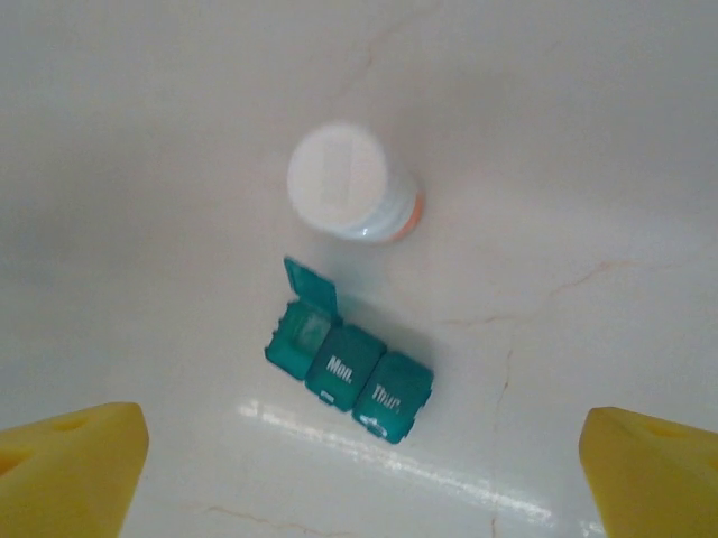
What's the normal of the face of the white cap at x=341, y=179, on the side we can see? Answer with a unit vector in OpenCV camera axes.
[-0.31, -0.01, -0.95]
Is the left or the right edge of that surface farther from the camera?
left
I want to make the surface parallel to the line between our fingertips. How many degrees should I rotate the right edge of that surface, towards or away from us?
turn it away from us by 18°
